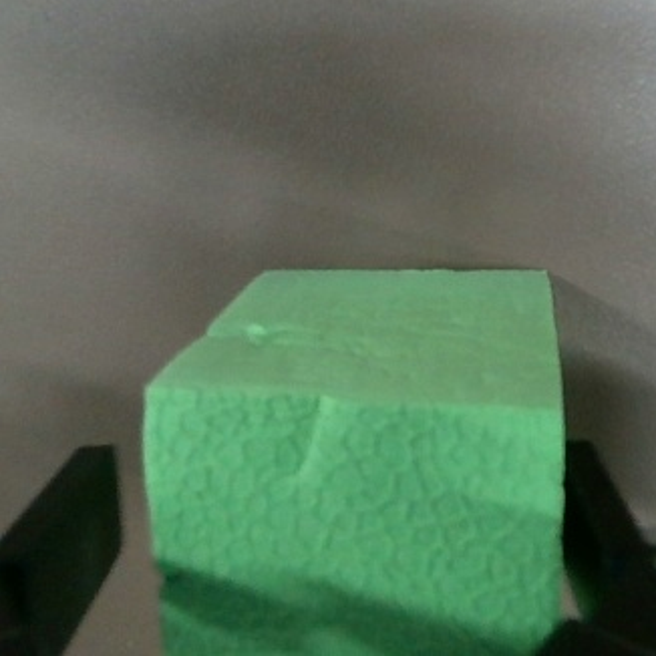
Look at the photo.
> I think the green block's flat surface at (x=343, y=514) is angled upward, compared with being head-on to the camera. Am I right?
no
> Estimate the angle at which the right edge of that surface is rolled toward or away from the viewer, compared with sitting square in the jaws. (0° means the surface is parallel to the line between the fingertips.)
toward by 11 degrees
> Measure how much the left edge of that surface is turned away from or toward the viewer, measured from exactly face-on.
away by 15 degrees
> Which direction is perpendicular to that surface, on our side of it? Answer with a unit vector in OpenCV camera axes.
[-0.25, 0.29, -0.92]
